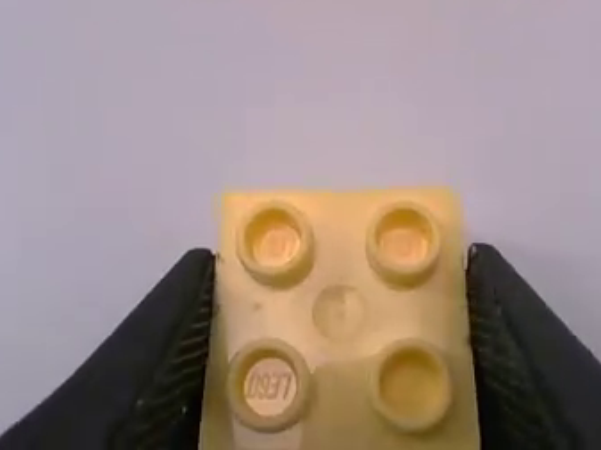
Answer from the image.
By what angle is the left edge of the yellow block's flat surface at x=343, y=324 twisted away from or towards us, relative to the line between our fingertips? 1° away from us
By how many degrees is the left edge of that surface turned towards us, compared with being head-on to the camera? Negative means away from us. -1
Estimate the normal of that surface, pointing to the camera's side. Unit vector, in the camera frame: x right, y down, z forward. x=-0.07, y=-0.20, z=-0.98
